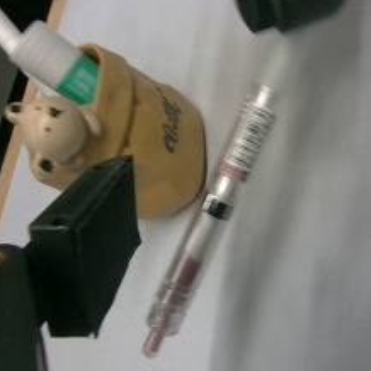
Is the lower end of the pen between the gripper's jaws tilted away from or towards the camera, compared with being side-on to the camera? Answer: Away.
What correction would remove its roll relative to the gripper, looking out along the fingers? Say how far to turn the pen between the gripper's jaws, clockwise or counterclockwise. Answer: Turn it 25° counterclockwise.
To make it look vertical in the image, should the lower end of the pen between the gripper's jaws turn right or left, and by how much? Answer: Turn it 24° right.
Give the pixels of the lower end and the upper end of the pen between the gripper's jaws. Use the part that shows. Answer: [148, 356] and [270, 87]
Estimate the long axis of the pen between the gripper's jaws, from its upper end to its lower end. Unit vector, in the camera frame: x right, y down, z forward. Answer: x=-0.40, y=0.90, z=0.18
